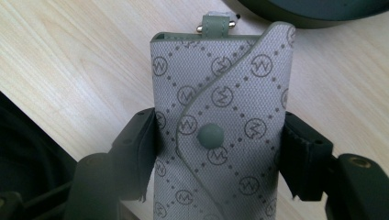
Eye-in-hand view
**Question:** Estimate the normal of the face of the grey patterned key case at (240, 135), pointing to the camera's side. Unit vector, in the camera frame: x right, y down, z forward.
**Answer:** [-0.08, 0.22, -0.97]

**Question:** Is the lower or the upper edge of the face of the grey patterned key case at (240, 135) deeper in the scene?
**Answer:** The lower edge

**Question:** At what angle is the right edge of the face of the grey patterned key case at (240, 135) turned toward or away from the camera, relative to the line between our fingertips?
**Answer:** Toward the camera by 5°

